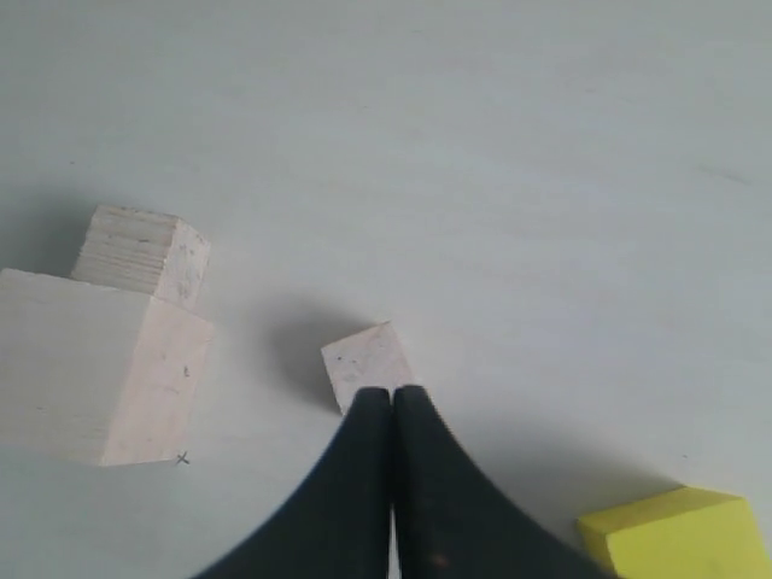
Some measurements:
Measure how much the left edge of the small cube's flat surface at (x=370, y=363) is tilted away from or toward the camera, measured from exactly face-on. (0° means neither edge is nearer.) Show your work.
Normal (right, down, forward): x=-0.10, y=-0.24, z=-0.97
Result: 7 degrees away from the camera.
